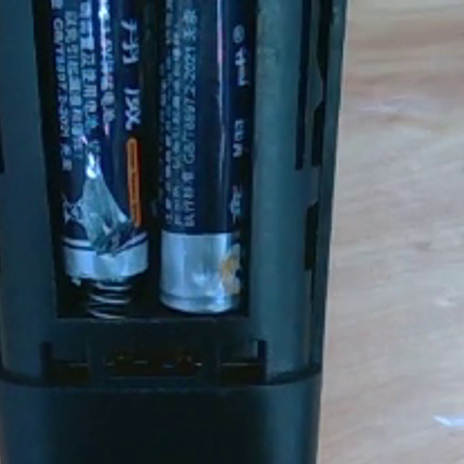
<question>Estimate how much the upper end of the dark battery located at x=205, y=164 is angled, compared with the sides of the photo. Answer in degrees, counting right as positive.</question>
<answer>1</answer>
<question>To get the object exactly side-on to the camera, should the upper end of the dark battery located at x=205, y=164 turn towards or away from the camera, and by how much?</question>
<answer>Turn it 7° away from the camera</answer>
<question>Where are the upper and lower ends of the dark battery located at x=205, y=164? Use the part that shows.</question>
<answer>x=208, y=0 and x=201, y=312</answer>
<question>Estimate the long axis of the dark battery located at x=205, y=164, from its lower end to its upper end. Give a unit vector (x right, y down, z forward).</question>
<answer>(0.03, -0.98, -0.18)</answer>
